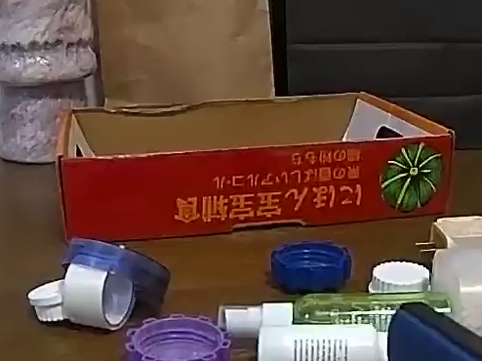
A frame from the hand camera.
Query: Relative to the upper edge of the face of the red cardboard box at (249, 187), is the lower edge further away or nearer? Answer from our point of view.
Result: further away
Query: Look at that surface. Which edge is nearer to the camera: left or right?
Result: the left edge
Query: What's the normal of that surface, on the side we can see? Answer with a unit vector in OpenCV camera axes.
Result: (0.20, 0.32, -0.93)
